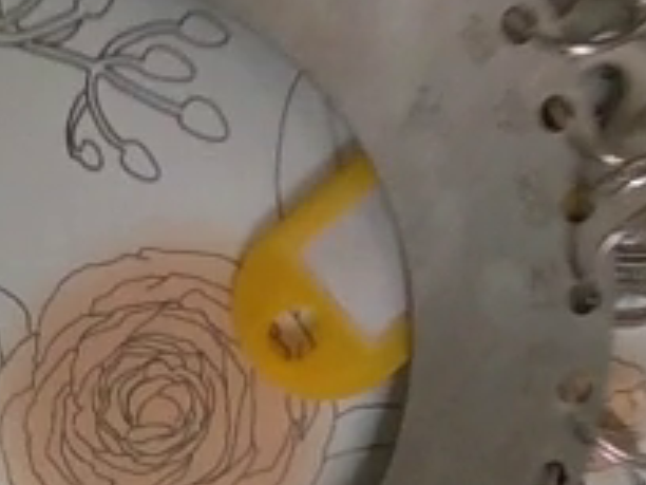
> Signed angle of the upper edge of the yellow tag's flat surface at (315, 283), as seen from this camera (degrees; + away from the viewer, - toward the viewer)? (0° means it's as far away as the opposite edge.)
-12
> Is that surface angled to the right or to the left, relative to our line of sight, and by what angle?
18 degrees to the right.
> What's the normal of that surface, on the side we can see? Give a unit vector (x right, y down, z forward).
(0.31, 0.16, -0.94)
